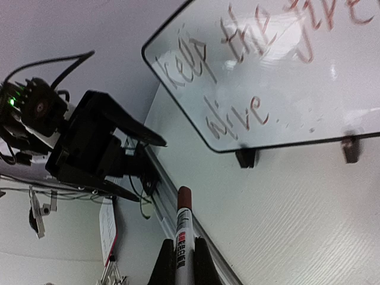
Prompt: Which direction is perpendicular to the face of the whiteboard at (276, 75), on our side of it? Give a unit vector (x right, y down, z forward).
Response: [-0.53, 0.69, -0.49]

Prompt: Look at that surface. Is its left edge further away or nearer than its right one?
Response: Further away

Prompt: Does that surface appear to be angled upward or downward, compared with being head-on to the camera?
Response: Down

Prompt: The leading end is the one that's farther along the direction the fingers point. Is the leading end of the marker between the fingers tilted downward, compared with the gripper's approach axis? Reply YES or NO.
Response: YES

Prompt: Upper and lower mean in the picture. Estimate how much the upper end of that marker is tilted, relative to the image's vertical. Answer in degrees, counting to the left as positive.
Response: 0

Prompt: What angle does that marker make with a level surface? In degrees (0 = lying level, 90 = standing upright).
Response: 32°

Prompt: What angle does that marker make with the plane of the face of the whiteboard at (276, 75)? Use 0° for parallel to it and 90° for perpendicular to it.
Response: 32°

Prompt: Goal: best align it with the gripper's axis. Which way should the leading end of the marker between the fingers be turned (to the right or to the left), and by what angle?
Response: 0°

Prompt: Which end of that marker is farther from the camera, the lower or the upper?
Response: Upper

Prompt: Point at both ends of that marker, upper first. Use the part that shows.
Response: (184, 186) and (185, 284)

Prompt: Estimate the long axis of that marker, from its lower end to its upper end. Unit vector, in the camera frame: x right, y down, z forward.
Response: [-0.03, -0.08, 1.00]

